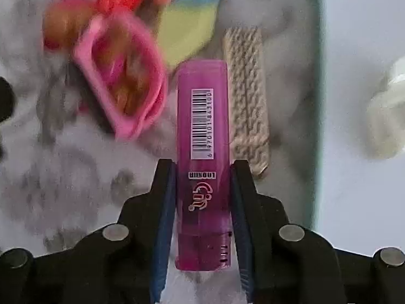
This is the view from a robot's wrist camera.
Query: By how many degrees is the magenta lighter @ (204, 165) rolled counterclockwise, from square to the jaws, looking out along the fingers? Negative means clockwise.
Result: 1
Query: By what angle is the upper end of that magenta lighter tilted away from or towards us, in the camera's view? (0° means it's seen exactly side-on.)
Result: towards by 3 degrees
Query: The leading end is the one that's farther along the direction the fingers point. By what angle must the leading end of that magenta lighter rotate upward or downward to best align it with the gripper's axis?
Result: turn it down by 64 degrees
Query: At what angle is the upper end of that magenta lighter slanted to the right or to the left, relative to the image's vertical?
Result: left by 1 degree
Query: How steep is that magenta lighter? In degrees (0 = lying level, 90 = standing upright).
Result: 11 degrees
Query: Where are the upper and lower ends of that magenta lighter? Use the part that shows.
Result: (203, 59) and (204, 270)
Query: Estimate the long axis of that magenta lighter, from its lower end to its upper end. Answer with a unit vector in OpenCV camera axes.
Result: x=-0.01, y=-1.00, z=-0.01
